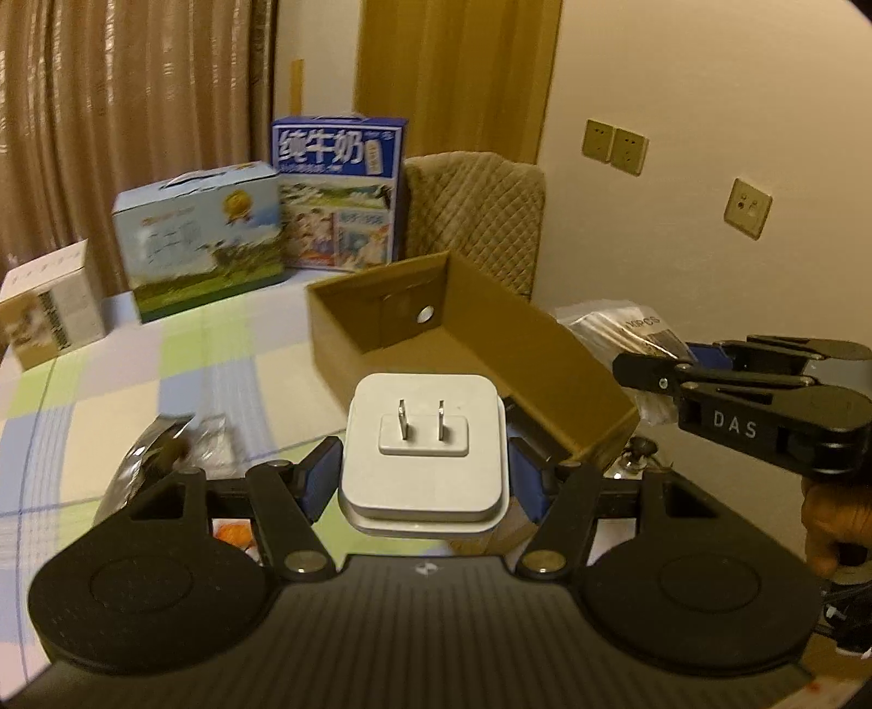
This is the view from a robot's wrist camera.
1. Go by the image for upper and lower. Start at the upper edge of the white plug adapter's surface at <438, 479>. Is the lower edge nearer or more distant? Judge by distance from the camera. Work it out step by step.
Normal (right, down, forward): (-0.03, -0.68, -0.73)
Result: Nearer
